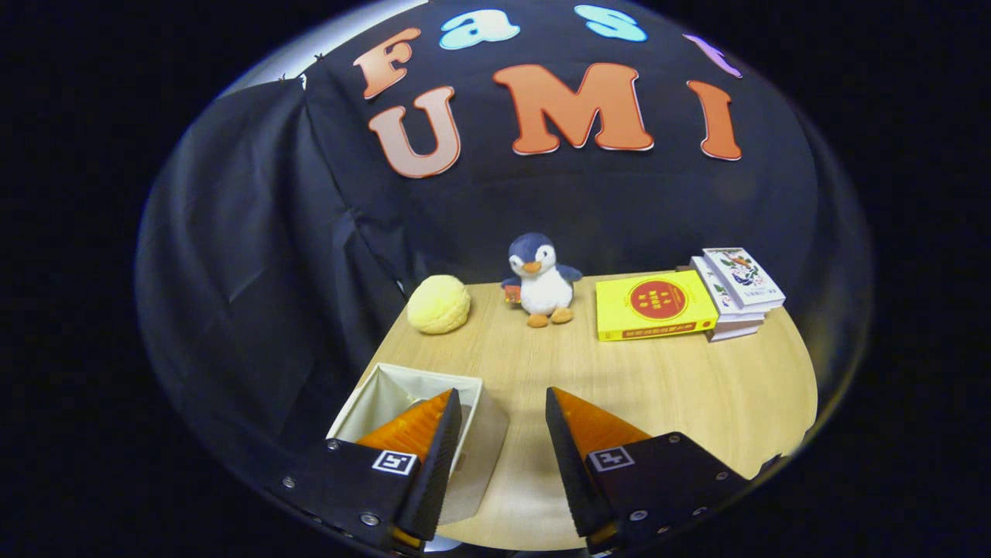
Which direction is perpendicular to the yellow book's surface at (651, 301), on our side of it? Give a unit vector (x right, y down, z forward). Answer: (-0.37, -0.78, -0.51)
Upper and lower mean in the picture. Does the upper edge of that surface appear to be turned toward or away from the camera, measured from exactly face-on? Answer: away
